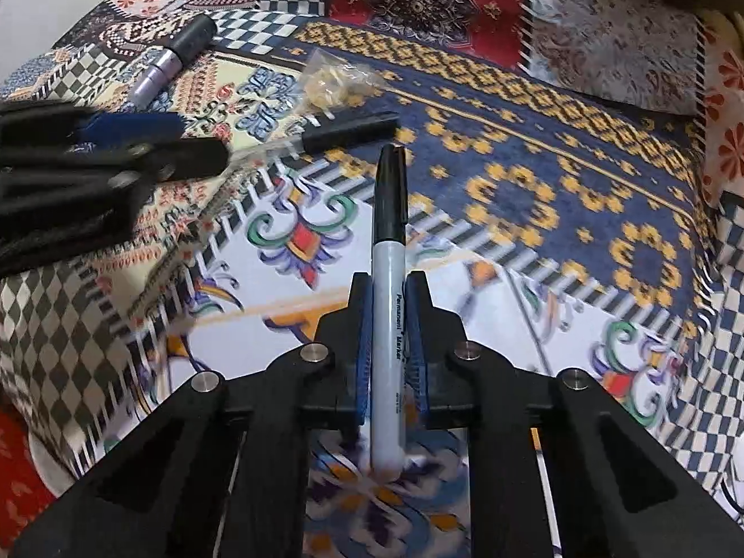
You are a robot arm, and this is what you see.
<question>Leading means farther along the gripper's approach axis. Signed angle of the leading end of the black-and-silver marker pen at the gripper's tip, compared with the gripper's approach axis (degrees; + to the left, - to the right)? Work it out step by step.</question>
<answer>Ends: upper (390, 144); lower (385, 481)
Axis, lower to upper (right, down, forward): (0.03, -0.90, 0.43)
Fingers: (0.03, -0.47, 0.88)
Result: -1</answer>
